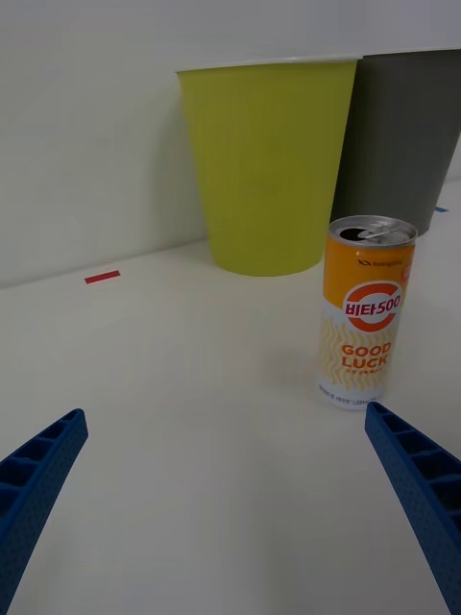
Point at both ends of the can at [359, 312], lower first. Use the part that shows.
[346, 408] and [372, 215]
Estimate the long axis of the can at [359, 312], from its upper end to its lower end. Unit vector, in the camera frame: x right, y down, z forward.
[0.05, 0.87, 0.49]
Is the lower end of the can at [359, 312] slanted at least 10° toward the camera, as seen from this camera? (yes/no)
No.
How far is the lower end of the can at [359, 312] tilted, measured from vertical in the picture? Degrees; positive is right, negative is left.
-8
